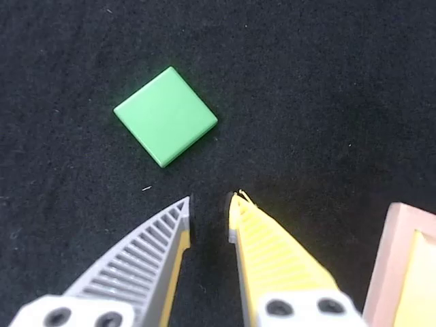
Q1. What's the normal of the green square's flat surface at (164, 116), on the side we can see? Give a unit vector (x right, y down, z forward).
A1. x=0.11, y=-0.11, z=-0.99

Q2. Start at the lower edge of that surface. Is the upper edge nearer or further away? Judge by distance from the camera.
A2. further away

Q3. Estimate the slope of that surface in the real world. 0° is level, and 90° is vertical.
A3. 0°

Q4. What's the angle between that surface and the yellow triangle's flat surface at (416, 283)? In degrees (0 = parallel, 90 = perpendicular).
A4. 5°

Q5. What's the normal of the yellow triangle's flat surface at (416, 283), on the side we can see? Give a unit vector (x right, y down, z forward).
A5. x=0.02, y=-0.14, z=-0.99

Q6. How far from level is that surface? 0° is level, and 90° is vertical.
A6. 5°

